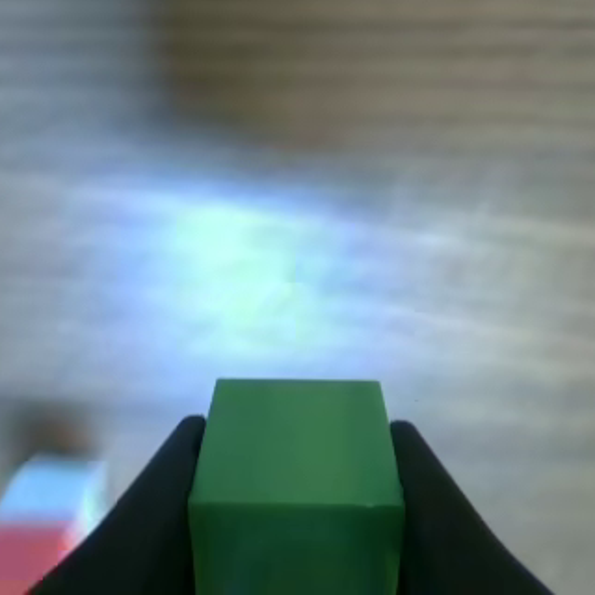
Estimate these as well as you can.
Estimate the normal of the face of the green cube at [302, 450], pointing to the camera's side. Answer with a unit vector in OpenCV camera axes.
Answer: [0.03, -0.84, -0.54]
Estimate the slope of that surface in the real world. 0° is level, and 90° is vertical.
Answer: 81 degrees.
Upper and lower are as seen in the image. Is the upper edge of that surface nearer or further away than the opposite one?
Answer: Further away.
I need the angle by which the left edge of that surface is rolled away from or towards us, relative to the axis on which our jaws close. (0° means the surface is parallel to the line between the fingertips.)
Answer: 0 degrees.
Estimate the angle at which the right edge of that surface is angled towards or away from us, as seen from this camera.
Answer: Away by 3 degrees.
